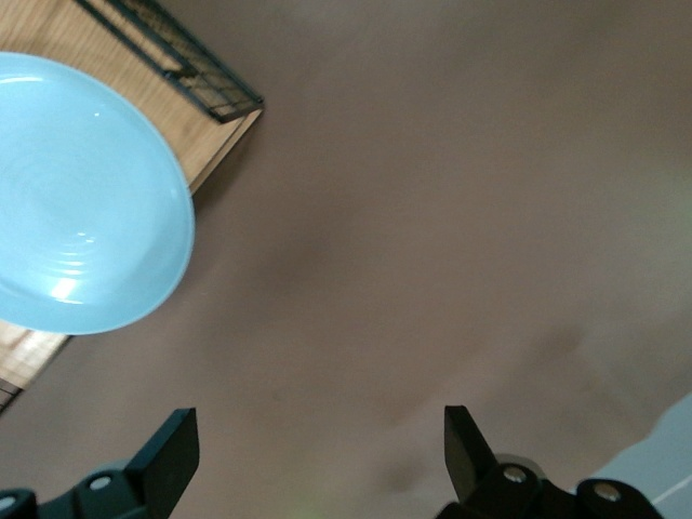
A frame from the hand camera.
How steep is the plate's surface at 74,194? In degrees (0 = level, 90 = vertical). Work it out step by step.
Normal (right, down, forward): x=0.05, y=0.33, z=-0.94
Up: x=0.08, y=0.40, z=-0.91
Result: 4 degrees
